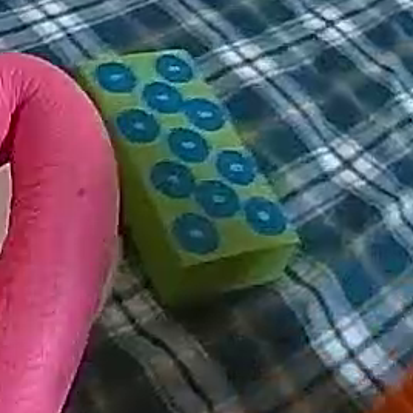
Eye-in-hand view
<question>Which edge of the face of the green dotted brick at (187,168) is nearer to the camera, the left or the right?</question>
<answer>left</answer>
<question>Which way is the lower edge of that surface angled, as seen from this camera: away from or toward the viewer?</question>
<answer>toward</answer>
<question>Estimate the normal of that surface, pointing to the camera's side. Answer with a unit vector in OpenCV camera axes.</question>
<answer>(0.28, -0.63, -0.72)</answer>
